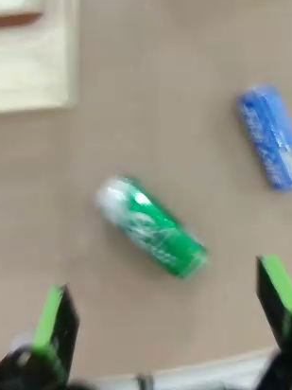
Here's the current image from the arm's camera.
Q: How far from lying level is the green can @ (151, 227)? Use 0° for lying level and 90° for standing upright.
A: 3 degrees
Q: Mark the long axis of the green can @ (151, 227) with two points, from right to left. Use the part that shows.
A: (197, 270) and (105, 182)
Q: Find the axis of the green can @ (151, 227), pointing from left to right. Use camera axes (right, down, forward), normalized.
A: [0.72, 0.69, 0.03]
